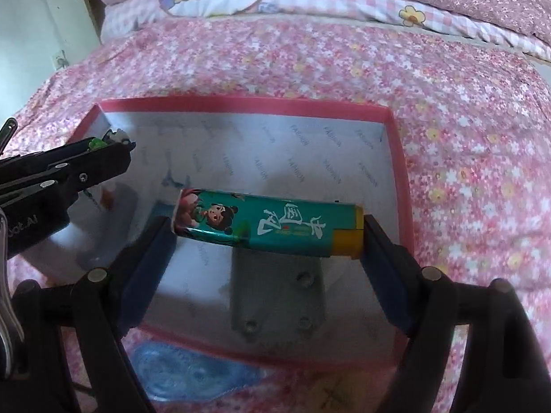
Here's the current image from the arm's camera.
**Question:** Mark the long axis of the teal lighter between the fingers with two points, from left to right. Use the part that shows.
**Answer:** (174, 209) and (364, 234)

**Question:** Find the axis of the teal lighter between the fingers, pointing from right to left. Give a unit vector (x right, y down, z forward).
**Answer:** [-0.98, -0.11, 0.16]

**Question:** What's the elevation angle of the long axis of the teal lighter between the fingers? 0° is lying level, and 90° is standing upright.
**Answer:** 1°

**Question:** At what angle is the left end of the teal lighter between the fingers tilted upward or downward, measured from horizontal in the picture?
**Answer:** 7° upward

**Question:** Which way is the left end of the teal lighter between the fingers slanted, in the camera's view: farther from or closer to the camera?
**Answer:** farther from the camera

